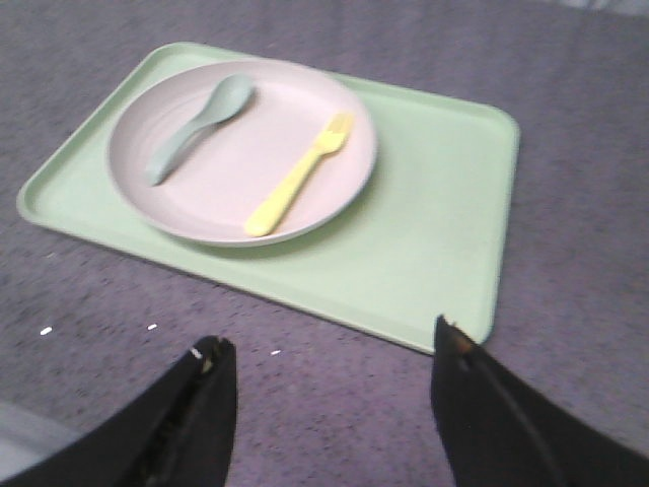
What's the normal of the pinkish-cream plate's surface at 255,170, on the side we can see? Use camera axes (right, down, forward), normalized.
x=0.02, y=-0.56, z=-0.83
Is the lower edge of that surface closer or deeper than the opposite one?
closer
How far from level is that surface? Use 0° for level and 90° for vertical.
1°
